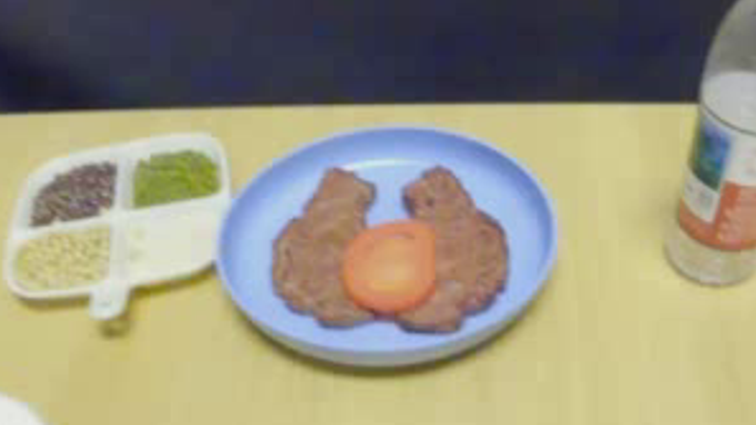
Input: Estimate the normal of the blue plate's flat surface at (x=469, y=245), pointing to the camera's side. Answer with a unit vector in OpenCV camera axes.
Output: x=-0.09, y=-0.72, z=-0.69
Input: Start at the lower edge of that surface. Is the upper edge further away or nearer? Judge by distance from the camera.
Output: Further away
